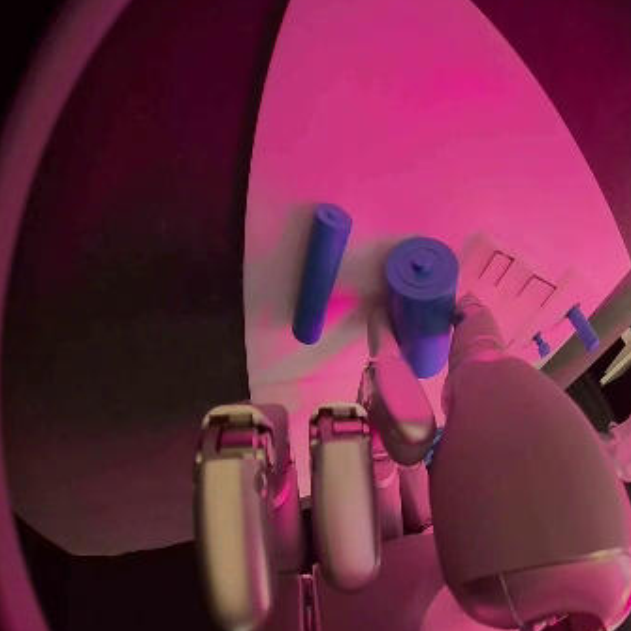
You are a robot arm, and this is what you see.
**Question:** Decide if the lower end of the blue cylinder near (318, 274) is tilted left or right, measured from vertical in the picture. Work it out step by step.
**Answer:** Ends: lower (304, 343); upper (337, 207)
Result: left

